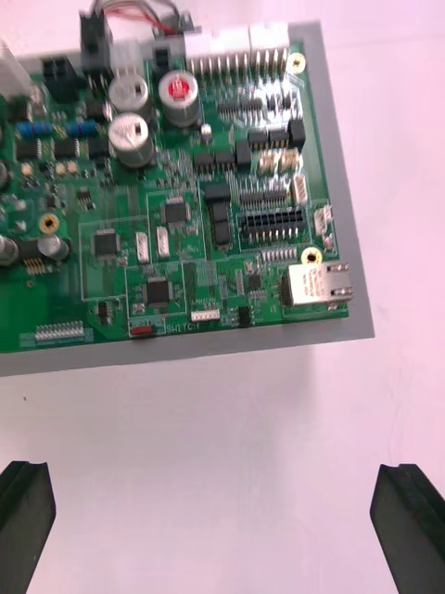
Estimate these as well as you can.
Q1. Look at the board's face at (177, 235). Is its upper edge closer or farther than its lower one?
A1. Farther

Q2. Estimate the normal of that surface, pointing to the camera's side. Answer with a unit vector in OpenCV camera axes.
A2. x=-0.03, y=-0.16, z=-0.99

